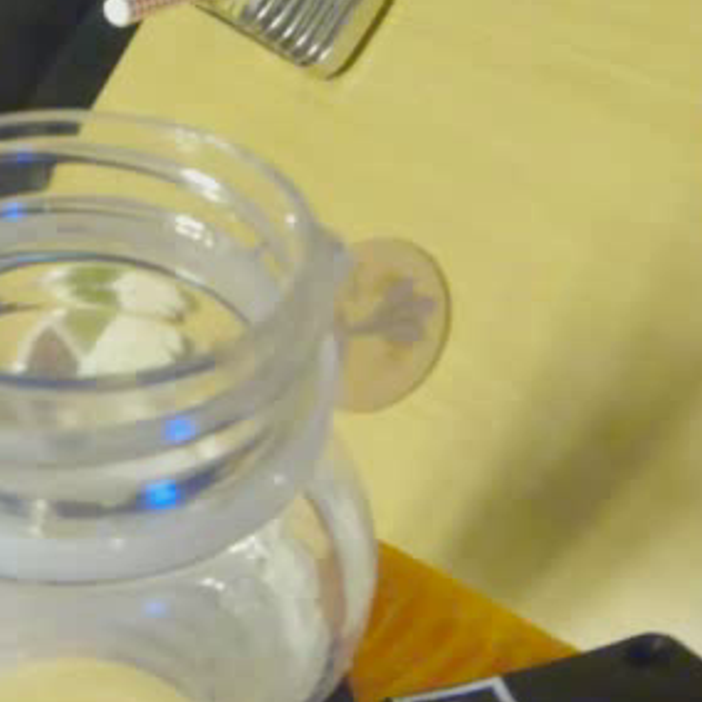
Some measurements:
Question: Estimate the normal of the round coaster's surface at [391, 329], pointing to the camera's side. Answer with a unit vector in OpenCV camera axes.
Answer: [-0.61, -0.22, -0.76]

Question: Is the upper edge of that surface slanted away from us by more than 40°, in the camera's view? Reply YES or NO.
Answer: NO

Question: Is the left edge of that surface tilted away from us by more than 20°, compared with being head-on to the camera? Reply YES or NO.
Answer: YES

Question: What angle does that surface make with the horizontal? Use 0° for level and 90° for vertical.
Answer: 1°.

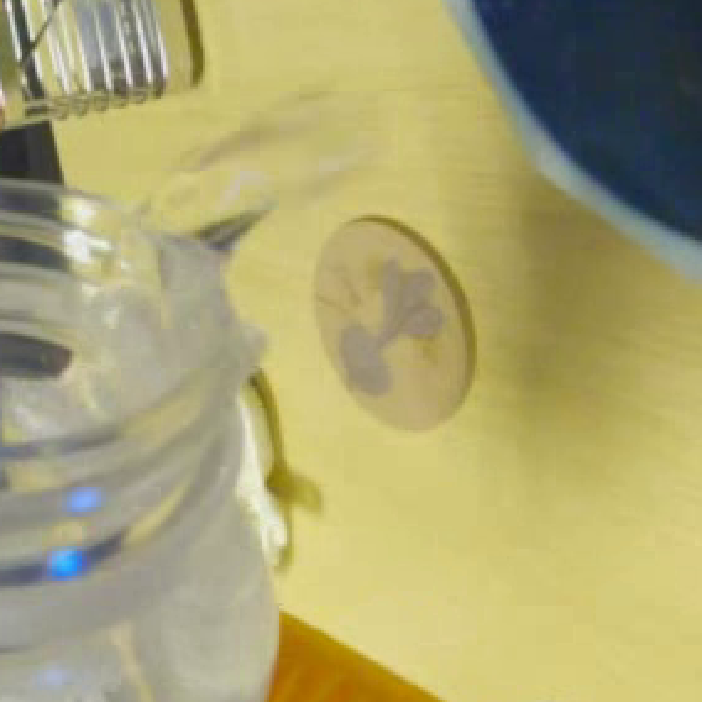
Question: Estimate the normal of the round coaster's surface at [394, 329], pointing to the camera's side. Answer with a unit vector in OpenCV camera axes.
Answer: [-0.80, 0.27, -0.53]

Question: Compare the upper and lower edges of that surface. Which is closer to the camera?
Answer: The upper edge.

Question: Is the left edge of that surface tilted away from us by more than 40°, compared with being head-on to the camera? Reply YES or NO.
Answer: YES

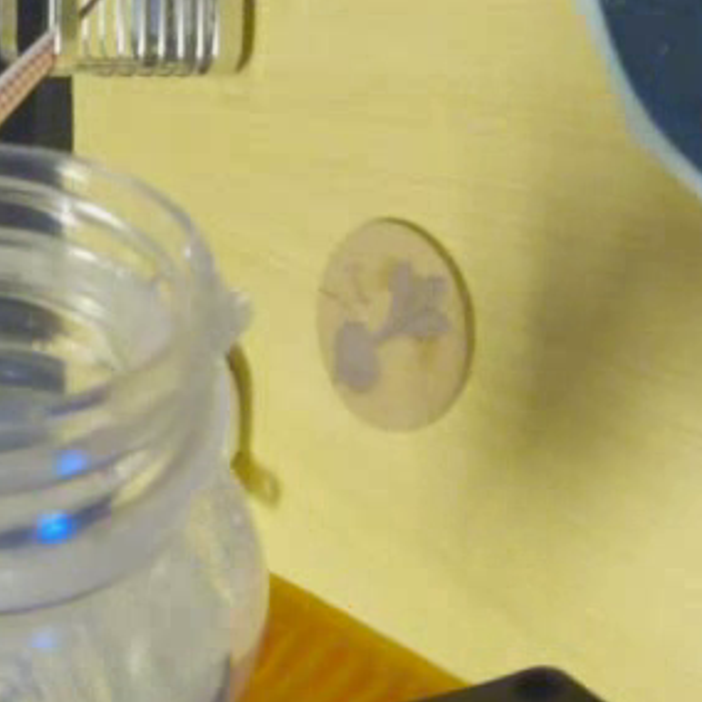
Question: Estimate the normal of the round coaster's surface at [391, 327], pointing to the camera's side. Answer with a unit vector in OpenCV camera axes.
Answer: [-0.79, 0.12, -0.61]

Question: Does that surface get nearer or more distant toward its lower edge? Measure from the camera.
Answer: More distant.

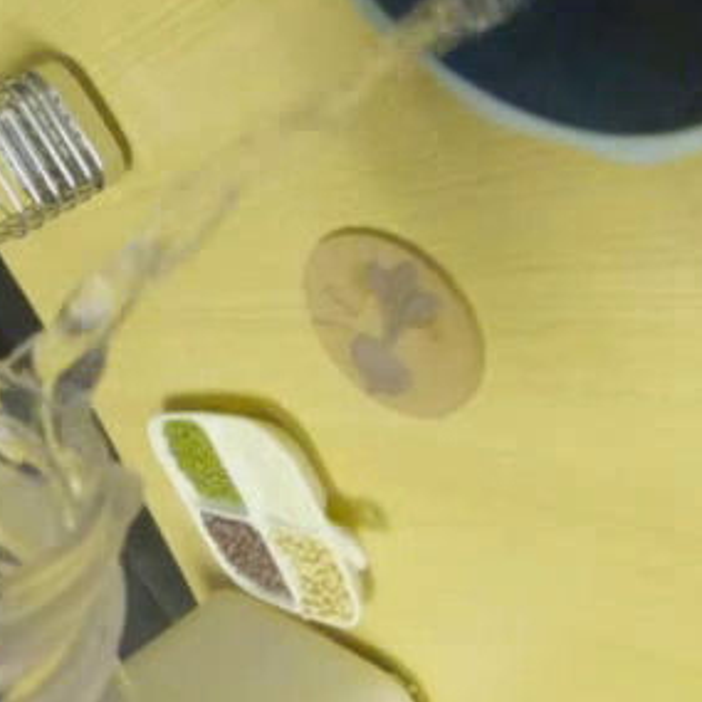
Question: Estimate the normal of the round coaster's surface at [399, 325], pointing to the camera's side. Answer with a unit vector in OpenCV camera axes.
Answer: [-0.65, 0.49, -0.58]

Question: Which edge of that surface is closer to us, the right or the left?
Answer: The right edge.

